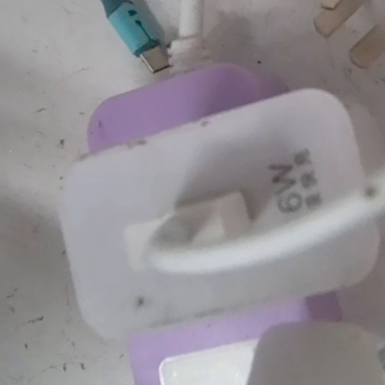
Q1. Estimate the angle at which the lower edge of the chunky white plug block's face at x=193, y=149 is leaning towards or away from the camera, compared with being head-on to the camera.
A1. away from the camera by 4°

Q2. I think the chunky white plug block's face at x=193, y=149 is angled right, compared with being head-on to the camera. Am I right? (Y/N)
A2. N

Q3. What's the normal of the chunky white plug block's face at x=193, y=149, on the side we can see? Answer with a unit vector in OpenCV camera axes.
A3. [-0.38, 0.13, -0.92]

